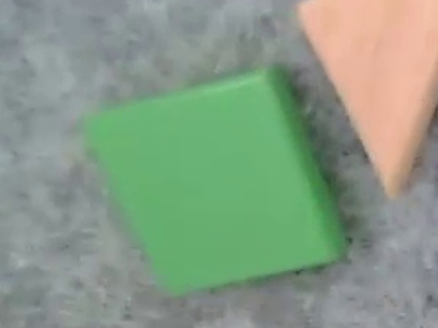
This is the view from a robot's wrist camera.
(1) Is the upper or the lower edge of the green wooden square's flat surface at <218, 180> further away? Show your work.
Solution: Normal (right, down, forward): x=-0.37, y=0.32, z=-0.87
Result: Lower
